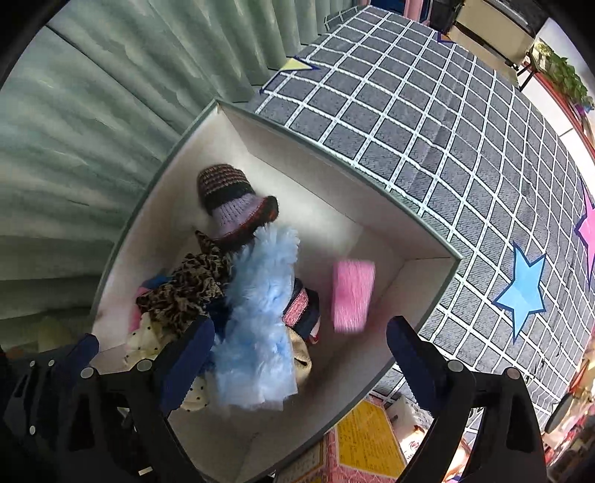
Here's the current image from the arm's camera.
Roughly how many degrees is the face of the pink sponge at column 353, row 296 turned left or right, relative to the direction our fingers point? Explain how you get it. Normal (right, down, forward): [-0.09, -0.03, -1.00]
Fingers: [0.01, -0.21, 0.98]
Result: 5° left.
